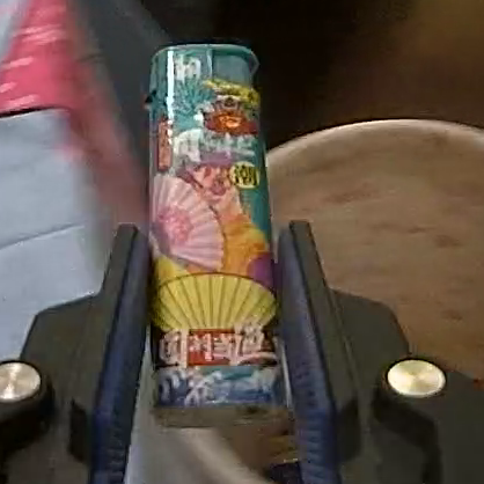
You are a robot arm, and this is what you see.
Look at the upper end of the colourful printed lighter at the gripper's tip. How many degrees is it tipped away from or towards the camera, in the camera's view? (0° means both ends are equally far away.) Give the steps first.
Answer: Ends: upper (207,44); lower (215,425)
Axis, lower to upper (right, down, forward): [-0.04, -0.88, 0.48]
Result: Away by 31°.
